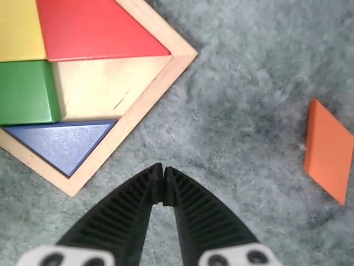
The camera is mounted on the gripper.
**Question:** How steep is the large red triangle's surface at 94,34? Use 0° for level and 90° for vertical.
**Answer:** 2 deg

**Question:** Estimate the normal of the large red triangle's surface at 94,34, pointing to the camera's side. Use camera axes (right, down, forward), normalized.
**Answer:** x=-0.02, y=0.26, z=-0.97

